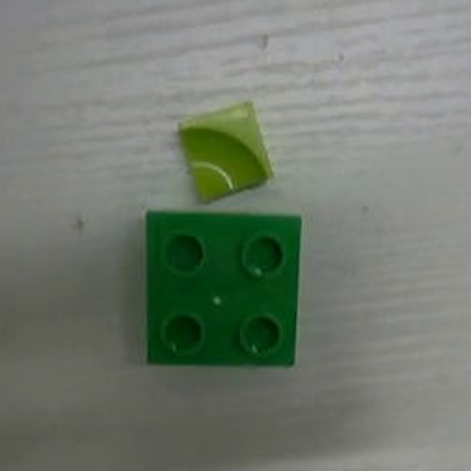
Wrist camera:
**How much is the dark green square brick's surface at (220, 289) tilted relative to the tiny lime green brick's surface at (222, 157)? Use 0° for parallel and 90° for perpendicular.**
10°

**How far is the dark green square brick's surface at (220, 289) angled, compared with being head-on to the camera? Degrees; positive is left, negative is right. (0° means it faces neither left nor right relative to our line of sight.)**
2

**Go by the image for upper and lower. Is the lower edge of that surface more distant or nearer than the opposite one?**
more distant

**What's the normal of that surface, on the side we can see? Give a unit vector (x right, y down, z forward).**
(-0.02, 0.11, -0.99)

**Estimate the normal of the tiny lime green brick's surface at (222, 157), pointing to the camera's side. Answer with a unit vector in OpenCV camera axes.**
(-0.09, 0.27, -0.96)

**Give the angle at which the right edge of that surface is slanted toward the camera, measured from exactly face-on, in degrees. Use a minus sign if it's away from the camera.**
6

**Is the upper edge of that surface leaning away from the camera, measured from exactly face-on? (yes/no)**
no

